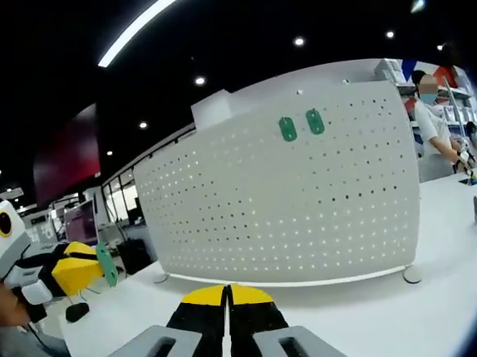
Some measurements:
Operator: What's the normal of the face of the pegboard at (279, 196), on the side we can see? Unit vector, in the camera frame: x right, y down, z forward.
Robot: [-0.41, 0.10, -0.91]
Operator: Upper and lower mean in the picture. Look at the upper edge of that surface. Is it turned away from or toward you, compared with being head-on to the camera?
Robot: Toward.
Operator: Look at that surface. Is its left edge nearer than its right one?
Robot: No.
